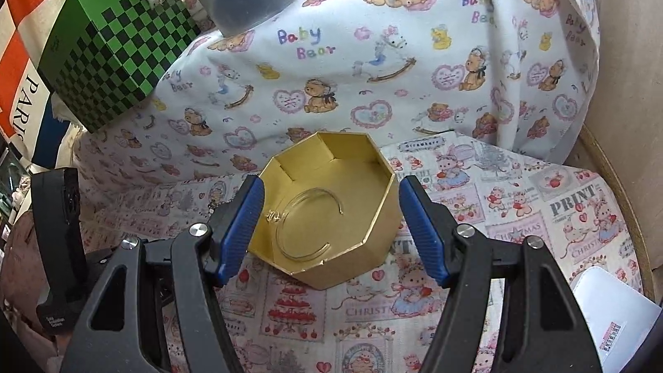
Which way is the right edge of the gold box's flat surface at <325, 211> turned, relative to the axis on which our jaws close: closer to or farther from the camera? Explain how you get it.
Normal (right, down, forward): [-0.41, -0.54, -0.74]
Line between the fingertips: [1.00, 0.00, 0.00]
Result: closer
